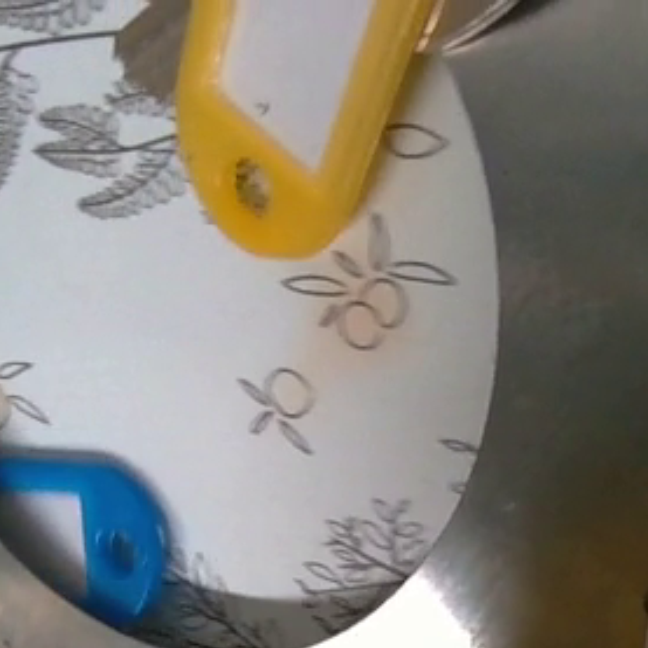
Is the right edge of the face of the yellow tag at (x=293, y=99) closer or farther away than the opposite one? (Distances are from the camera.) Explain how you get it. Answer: Normal (right, down, forward): (-0.55, 0.17, -0.82)
Result: closer
